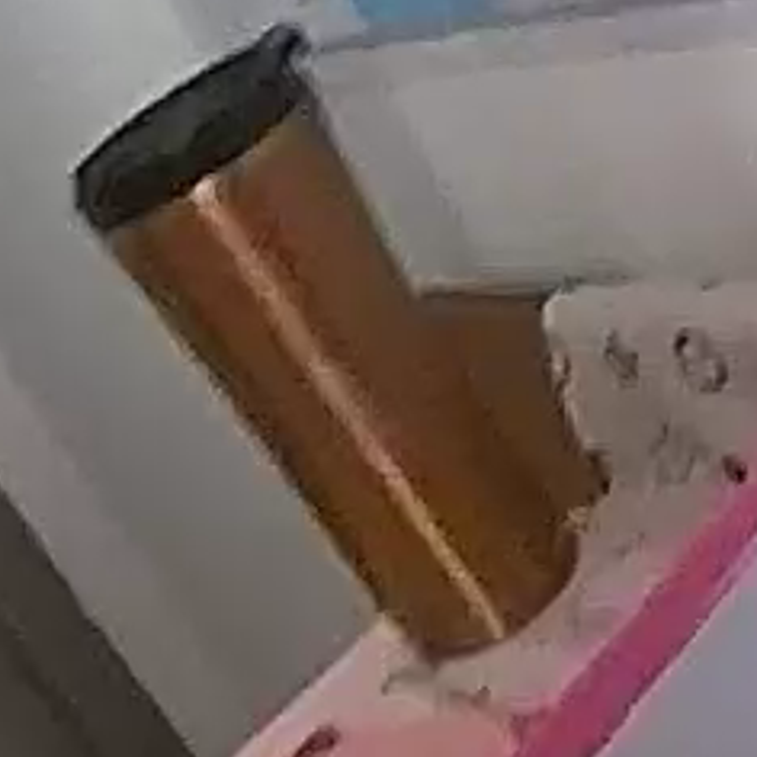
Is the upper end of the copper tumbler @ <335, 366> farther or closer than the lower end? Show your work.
Ends: upper <157, 100>; lower <524, 627>
Axis, lower to upper (right, down, forward): (-0.54, -0.76, -0.38)
Result: closer
